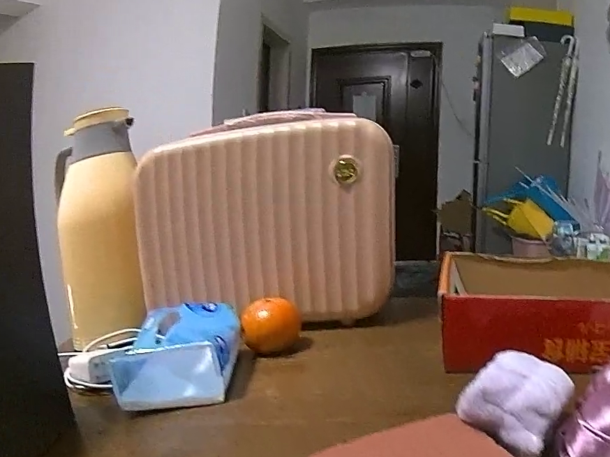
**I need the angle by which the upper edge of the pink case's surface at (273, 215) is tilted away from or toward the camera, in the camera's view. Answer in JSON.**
{"direction": "toward", "degrees": 5}

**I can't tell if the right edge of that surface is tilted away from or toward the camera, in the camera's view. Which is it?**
toward

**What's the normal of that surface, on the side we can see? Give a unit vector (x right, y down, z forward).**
(-0.17, 0.11, -0.98)

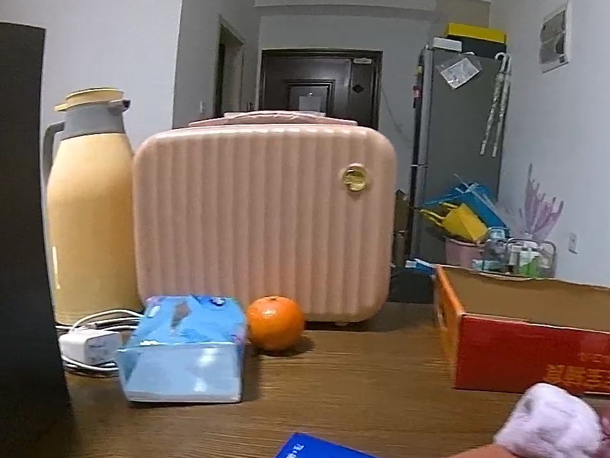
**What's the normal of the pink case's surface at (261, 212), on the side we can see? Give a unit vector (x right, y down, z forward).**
(-0.05, 0.13, -0.99)

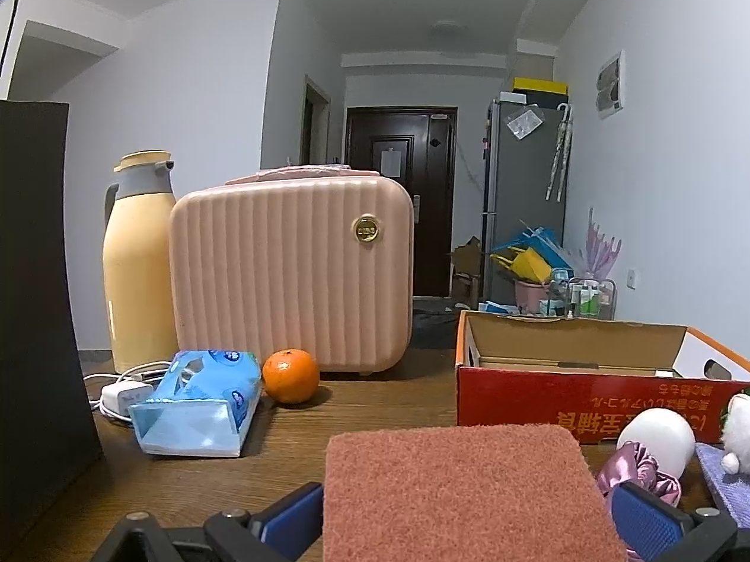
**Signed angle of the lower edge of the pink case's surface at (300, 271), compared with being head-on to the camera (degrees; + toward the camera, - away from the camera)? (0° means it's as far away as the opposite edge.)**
-8

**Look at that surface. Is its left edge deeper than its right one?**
yes

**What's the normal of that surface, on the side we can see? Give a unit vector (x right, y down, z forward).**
(-0.10, 0.15, -0.98)

